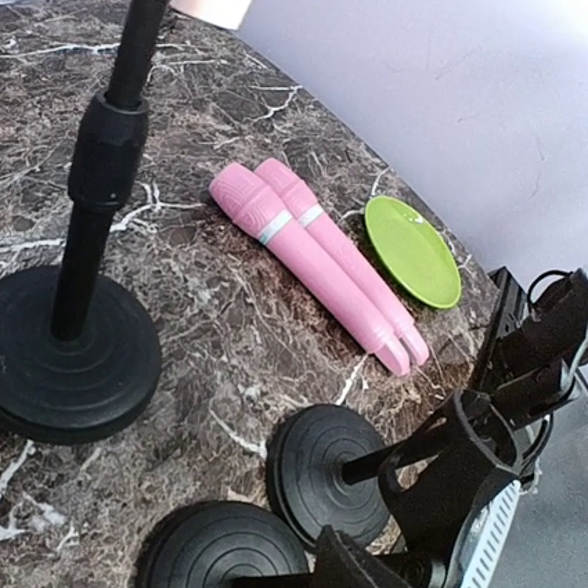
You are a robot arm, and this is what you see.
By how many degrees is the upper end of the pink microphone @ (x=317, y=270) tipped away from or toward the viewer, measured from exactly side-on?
7° toward
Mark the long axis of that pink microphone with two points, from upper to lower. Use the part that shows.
(x=219, y=175) and (x=408, y=372)
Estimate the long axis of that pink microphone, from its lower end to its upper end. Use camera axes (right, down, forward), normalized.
[-0.70, -0.71, -0.11]
